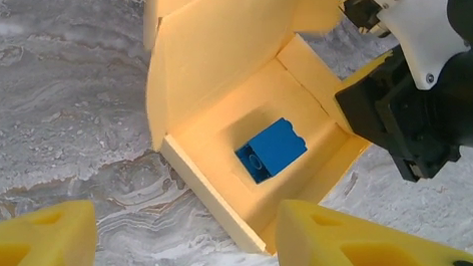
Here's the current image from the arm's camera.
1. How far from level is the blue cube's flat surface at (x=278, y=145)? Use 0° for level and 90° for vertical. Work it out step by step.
Normal (right, down, forward): x=0.26, y=-0.20, z=-0.94
Up: x=0.33, y=-0.30, z=-0.89
Result: 7°
